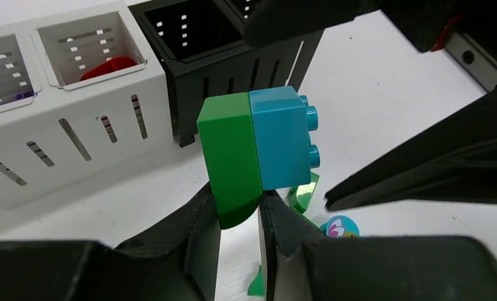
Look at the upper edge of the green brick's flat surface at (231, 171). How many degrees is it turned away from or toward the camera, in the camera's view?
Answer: toward by 30°
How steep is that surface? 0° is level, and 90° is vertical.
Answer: 56°
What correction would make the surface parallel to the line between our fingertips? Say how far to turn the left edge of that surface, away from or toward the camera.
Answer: turn it away from the camera by 1°
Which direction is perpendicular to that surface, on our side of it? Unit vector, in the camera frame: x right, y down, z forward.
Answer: x=0.01, y=0.44, z=-0.90
